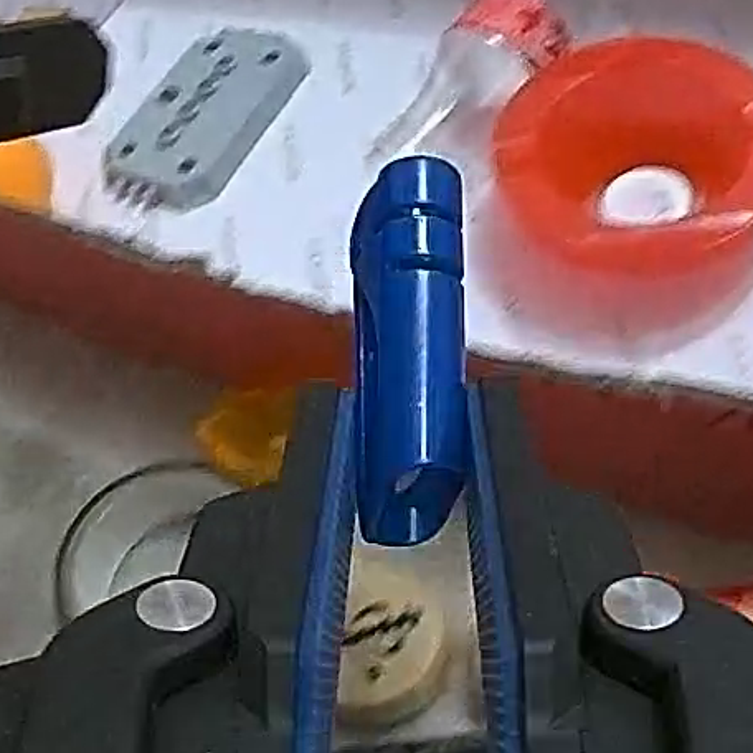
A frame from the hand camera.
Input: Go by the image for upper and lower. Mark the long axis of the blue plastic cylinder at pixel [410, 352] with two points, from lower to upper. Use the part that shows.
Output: [409, 547] and [411, 155]
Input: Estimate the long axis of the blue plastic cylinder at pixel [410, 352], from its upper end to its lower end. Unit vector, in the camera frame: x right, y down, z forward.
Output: [-0.02, 0.93, -0.37]
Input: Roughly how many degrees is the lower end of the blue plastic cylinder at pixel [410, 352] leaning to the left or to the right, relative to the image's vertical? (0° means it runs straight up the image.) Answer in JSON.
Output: {"direction": "none", "degrees": 0}
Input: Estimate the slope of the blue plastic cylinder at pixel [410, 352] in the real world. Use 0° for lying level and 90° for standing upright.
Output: 10 deg
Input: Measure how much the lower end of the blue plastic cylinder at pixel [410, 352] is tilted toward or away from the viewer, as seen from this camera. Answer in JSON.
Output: {"direction": "toward", "degrees": 24}
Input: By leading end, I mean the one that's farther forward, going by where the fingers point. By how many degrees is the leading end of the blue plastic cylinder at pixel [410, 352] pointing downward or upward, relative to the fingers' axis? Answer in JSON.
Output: {"direction": "up", "degrees": 41}
